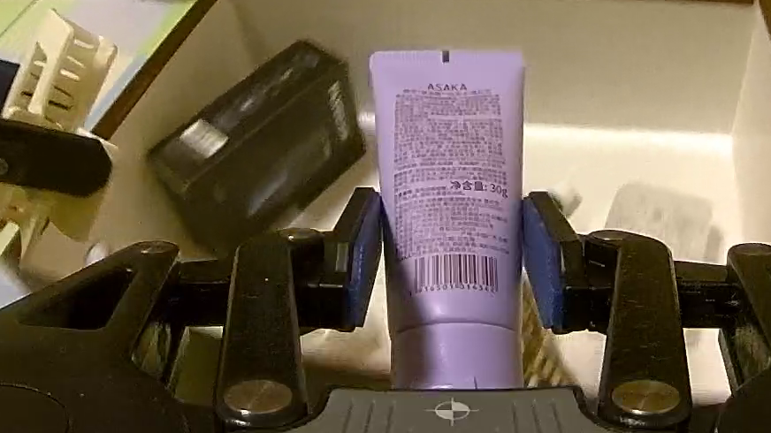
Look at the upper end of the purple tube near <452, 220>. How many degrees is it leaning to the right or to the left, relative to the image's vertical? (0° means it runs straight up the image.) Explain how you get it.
Ends: upper <448, 49>; lower <456, 391>
Result: To the left by 1°
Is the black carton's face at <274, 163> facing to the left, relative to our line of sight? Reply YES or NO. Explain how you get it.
Normal (right, down, forward): [0.75, 0.40, -0.53]
Result: NO
